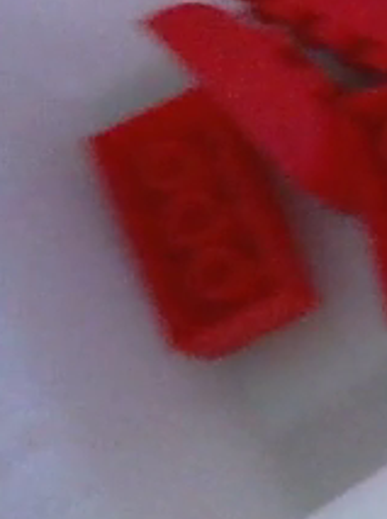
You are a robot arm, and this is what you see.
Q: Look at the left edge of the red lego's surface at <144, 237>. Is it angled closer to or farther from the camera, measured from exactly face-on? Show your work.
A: Normal (right, down, forward): [-0.46, -0.18, -0.87]
Result: Farther.
